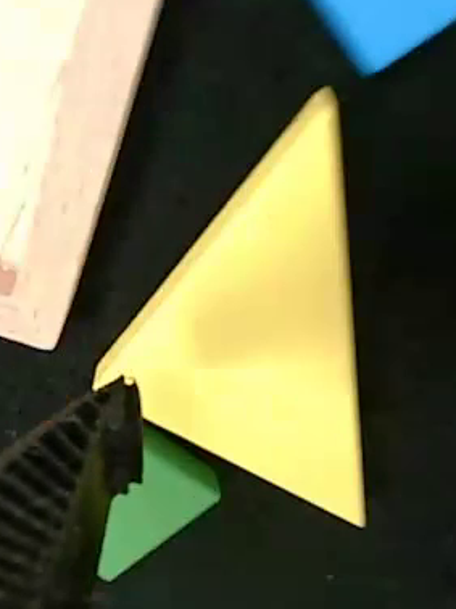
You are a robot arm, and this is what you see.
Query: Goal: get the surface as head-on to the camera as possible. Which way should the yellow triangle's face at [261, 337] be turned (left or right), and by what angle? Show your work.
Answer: Normal (right, down, forward): (-0.04, 0.56, -0.83)
Result: 0 degrees
